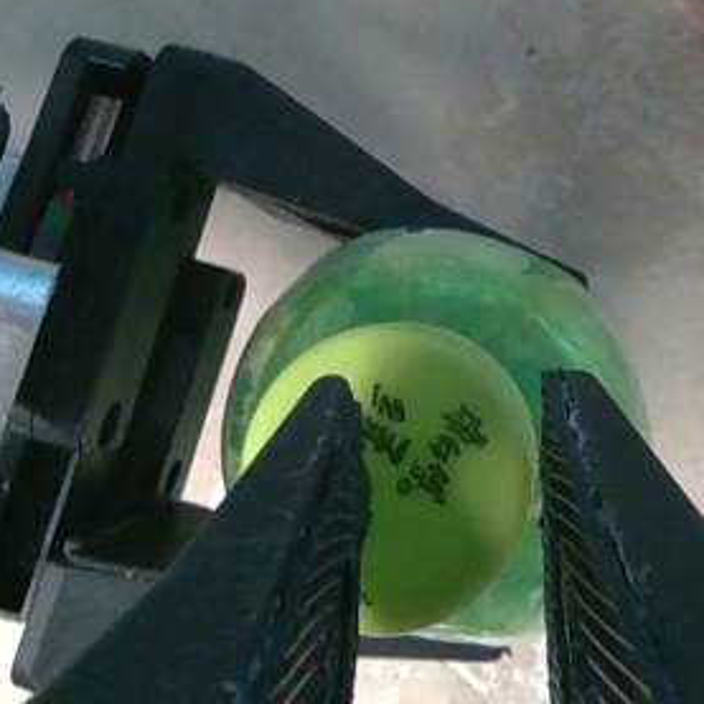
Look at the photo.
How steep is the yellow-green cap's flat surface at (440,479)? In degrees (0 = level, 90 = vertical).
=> 5°
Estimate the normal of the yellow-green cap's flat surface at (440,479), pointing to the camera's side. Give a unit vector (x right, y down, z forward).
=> [-0.11, 0.02, -0.99]
